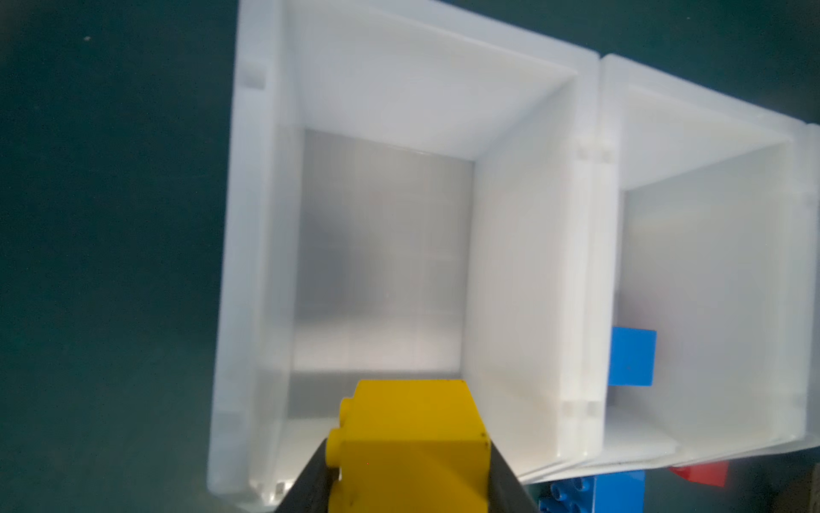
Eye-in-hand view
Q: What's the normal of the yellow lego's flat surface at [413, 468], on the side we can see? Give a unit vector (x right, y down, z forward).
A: x=0.10, y=-0.12, z=-0.99
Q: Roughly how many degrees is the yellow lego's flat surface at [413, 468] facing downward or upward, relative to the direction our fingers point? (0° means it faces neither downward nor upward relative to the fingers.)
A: 30 degrees upward.
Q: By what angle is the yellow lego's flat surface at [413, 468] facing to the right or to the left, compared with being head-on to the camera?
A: 7 degrees to the right.
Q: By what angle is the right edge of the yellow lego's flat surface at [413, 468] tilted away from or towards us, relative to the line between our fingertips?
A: 4 degrees away from us.
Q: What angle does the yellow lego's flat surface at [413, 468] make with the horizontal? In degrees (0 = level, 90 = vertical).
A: 9 degrees.
